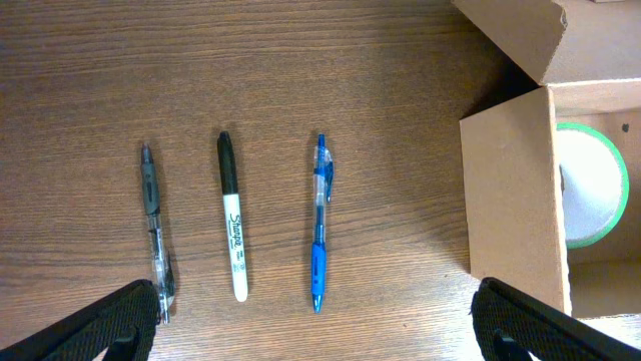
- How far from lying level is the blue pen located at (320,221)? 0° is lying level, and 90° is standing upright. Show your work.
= Ends: upper (325,134); lower (316,313)
Axis, lower to upper (right, down, forward): x=0.05, y=-1.00, z=0.07
Up: x=0.04, y=-0.03, z=-1.00
Result: 3°.
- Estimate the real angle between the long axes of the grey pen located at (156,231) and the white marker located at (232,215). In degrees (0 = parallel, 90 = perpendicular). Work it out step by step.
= Ends: lower (170,322); upper (143,143)
Axis, upper to lower (right, down, forward): x=0.15, y=0.99, z=-0.01
Other ends: upper (223,131); lower (242,301)
Other axis, lower to upper: x=-0.11, y=-0.99, z=0.01
Result: 2°.
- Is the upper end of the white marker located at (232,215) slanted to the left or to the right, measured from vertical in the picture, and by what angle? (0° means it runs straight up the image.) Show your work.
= Ends: upper (223,131); lower (242,301)
Result: 6° left.
